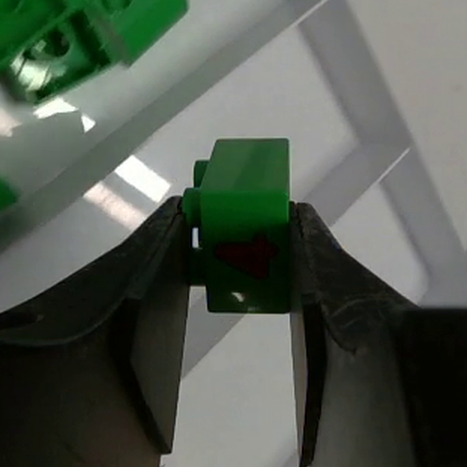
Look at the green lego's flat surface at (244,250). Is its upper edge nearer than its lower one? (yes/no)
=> yes
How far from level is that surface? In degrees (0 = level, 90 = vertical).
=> 39 degrees
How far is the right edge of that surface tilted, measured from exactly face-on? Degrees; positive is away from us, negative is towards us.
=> -6
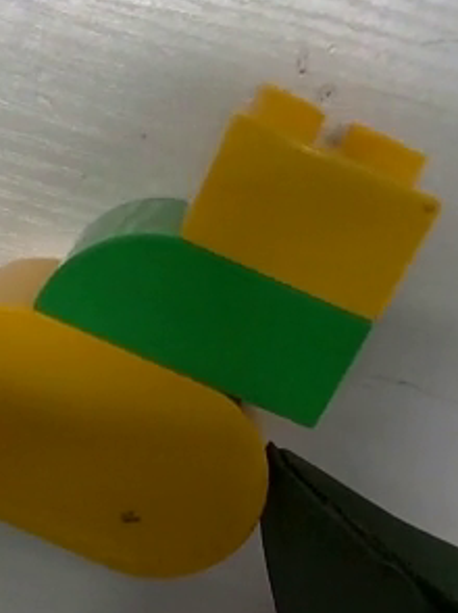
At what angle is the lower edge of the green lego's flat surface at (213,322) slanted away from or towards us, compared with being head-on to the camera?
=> away from us by 17 degrees
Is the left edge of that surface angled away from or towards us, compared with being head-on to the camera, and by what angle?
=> towards us by 1 degree
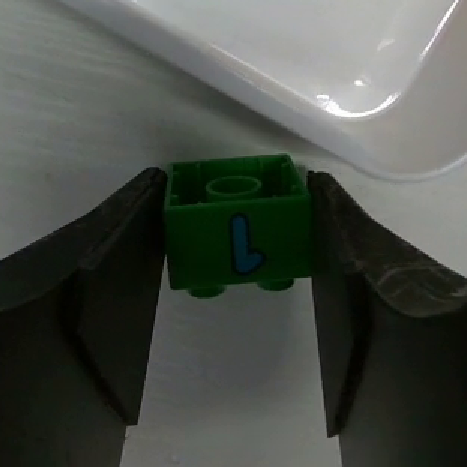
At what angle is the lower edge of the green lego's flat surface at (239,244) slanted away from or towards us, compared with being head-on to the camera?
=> away from us by 22 degrees
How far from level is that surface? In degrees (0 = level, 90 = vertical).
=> 5 degrees
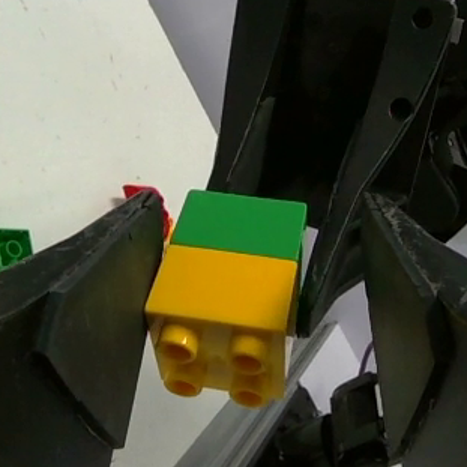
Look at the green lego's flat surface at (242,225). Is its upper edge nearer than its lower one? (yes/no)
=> no
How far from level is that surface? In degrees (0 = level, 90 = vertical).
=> 54 degrees
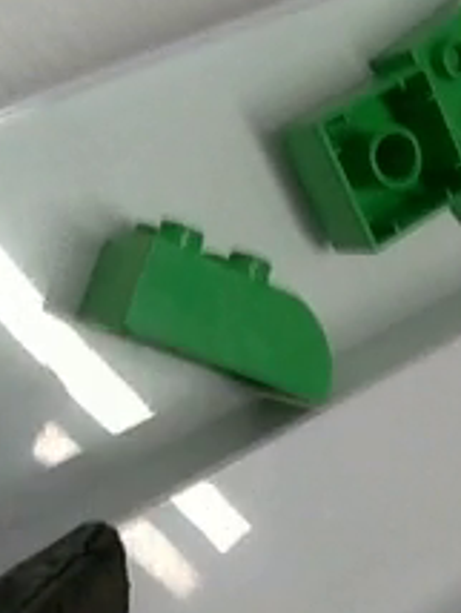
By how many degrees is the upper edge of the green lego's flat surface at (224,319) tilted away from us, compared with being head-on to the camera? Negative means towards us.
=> -1
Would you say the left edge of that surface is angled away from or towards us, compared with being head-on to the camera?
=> towards us
